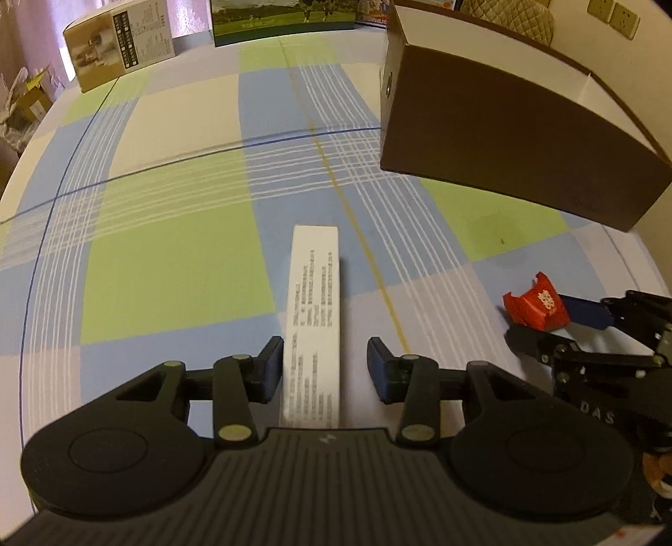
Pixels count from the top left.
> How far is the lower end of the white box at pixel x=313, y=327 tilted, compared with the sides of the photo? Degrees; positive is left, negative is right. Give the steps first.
Ends: lower x=309, y=428; upper x=317, y=225
Result: 2
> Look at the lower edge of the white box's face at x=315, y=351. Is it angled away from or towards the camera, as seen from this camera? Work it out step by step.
Normal (right, down, forward): (0.14, -0.47, -0.87)
Result: Towards
